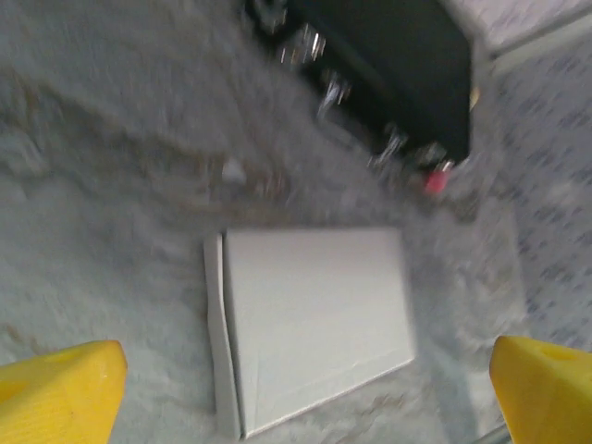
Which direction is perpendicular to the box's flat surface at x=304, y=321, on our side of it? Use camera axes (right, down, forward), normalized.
x=0.63, y=-0.17, z=-0.76
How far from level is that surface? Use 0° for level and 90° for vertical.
0°
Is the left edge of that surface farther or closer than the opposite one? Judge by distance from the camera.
Closer
